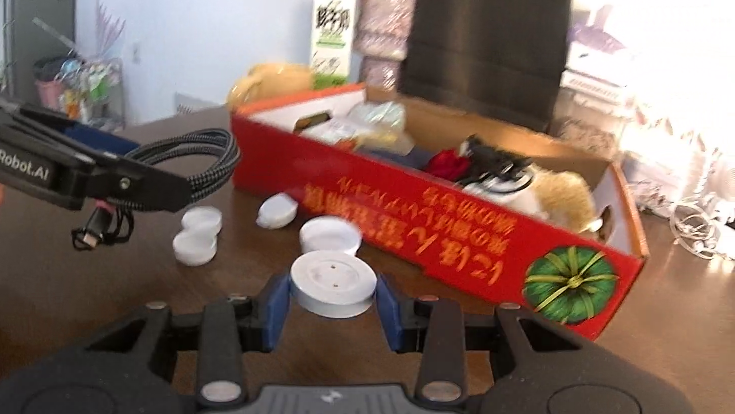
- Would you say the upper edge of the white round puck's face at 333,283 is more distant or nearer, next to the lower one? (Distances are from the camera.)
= More distant
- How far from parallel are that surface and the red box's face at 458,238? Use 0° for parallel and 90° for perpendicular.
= 88 degrees
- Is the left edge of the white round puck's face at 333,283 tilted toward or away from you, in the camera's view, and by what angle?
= Toward by 7 degrees
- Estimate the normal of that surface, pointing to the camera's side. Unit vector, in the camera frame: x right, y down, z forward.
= [0.13, -0.83, -0.54]
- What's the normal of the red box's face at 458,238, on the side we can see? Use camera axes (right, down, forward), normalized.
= [-0.50, 0.39, -0.77]
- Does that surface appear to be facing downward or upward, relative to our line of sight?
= Down
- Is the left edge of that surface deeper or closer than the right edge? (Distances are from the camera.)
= Deeper
